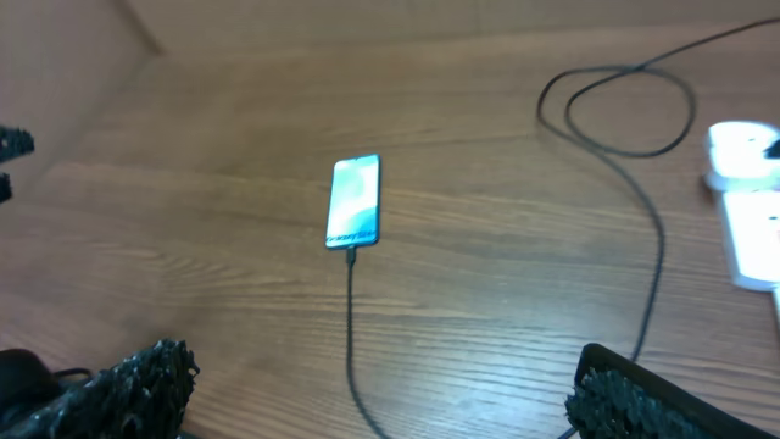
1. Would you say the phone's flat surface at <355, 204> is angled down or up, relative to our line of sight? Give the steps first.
Normal (right, down, forward): x=-0.27, y=-0.55, z=-0.79
Result: up
